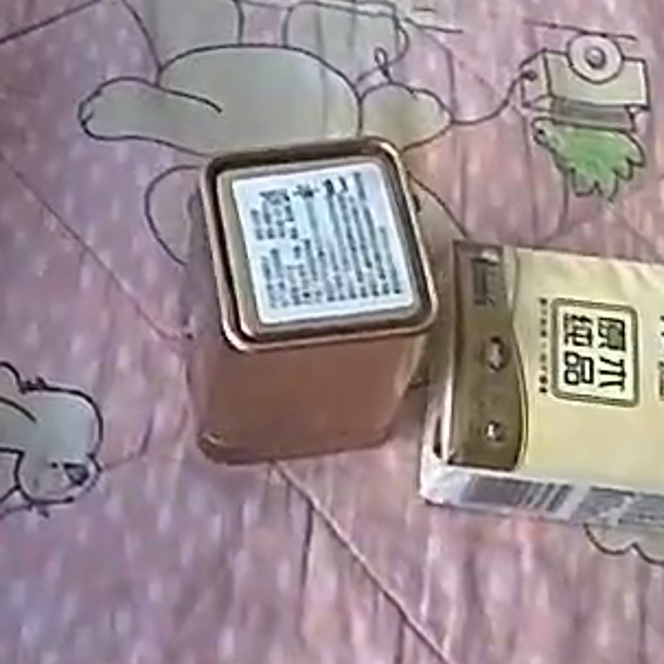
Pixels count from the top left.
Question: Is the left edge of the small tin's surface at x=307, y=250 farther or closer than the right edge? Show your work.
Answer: Normal (right, down, forward): x=0.17, y=-0.49, z=-0.86
Result: Closer.

